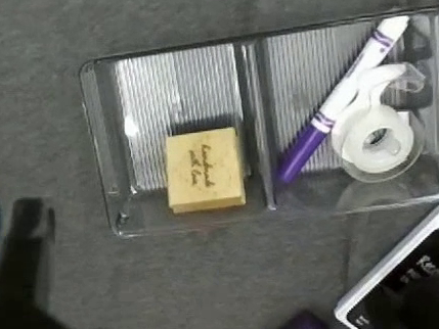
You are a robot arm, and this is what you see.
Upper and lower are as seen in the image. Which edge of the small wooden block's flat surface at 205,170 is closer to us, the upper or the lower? Lower
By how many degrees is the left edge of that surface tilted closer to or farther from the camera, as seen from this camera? Farther by 10°
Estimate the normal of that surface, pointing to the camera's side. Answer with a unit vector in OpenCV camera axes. [-0.15, -0.28, -0.95]
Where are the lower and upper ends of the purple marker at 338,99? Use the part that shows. 278,181 and 402,12
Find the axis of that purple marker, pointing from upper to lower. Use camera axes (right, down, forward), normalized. [-0.55, 0.79, 0.27]
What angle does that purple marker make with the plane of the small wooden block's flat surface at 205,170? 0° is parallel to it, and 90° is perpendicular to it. 23°
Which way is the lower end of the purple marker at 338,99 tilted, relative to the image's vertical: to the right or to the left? Left
